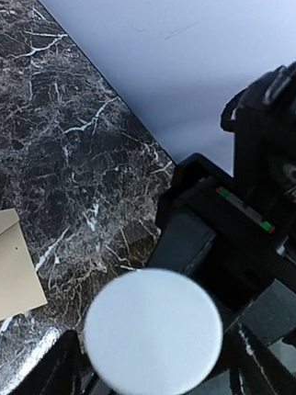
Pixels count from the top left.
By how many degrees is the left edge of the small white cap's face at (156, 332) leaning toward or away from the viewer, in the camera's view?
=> 4° toward.
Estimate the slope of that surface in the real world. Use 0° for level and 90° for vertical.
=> 43°.
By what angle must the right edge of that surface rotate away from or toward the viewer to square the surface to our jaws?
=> Turn it 4° toward the viewer.
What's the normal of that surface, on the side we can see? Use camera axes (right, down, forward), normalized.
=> (0.04, -0.42, -0.90)
